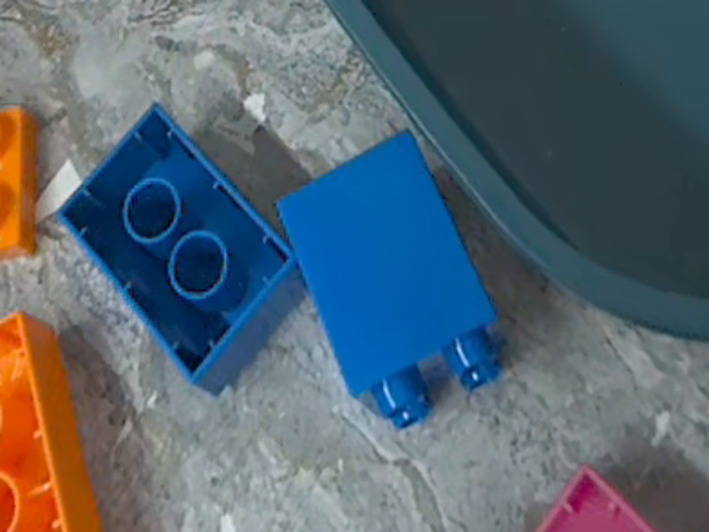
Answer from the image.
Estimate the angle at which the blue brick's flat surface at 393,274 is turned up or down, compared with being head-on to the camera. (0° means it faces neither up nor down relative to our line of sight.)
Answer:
12 degrees up.
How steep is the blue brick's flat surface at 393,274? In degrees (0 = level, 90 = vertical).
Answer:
1 degree.
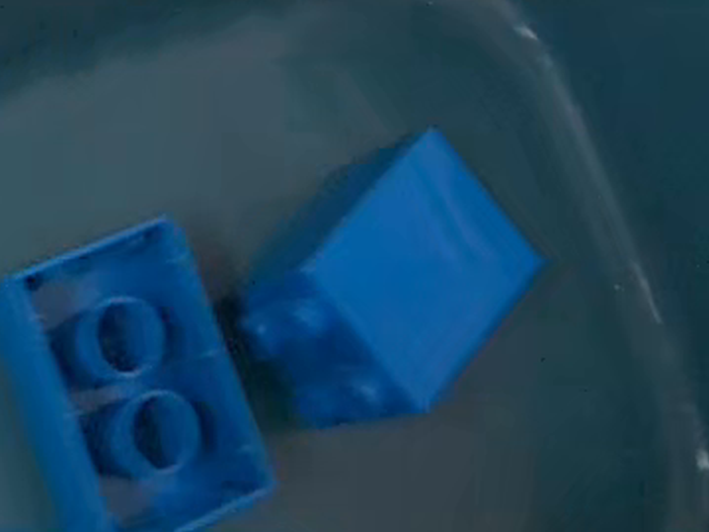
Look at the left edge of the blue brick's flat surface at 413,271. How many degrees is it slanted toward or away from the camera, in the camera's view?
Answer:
33 degrees toward.
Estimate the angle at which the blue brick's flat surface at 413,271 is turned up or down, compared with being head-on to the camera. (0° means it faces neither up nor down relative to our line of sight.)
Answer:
12 degrees up.
